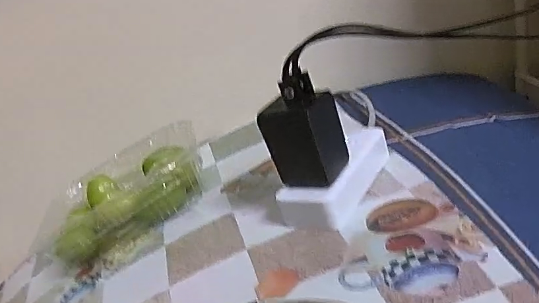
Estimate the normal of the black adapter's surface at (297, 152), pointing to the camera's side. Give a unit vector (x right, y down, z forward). (-0.40, 0.54, -0.74)
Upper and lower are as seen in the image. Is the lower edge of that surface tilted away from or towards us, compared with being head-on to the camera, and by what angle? 35° away from us.
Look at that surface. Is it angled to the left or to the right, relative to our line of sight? To the left.
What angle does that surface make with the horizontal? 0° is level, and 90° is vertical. 89°.
